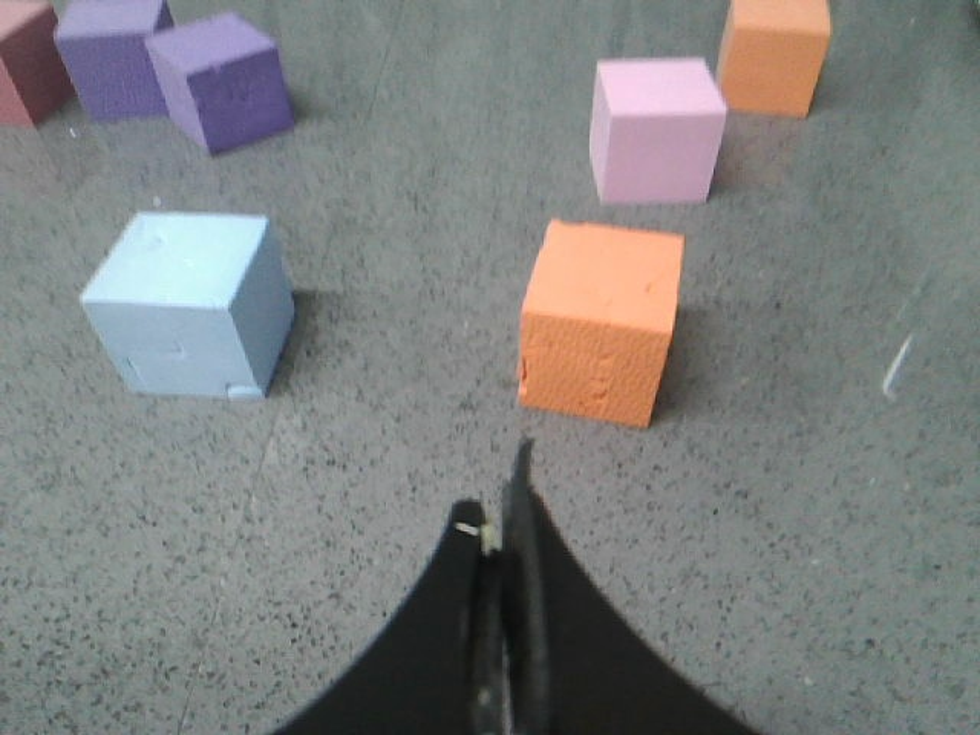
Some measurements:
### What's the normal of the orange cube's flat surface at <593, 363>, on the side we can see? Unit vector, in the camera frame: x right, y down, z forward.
(-0.23, 0.72, -0.65)

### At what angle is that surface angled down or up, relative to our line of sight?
Down by 46 degrees.

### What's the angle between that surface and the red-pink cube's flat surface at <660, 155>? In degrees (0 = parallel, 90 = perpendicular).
14 degrees.

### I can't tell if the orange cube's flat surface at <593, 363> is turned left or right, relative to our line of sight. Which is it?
Left.

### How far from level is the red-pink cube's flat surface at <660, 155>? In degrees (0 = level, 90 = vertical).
88 degrees.

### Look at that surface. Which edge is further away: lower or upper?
The lower edge.

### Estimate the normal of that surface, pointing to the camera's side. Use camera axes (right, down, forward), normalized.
(0.00, 0.76, -0.64)

